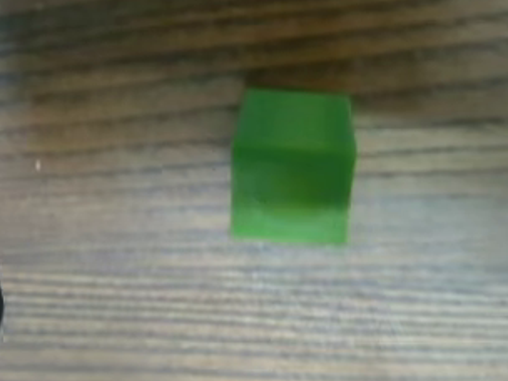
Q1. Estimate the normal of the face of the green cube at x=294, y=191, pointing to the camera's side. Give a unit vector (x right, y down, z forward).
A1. x=-0.09, y=0.50, z=-0.86

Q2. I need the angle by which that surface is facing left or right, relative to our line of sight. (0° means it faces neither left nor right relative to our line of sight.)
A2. Left by 2 degrees.

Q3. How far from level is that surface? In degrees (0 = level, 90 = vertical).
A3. 4 degrees.

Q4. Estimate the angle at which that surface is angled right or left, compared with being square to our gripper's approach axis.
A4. Left by 3 degrees.

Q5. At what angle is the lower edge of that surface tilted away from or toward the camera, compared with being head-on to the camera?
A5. Away by 30 degrees.

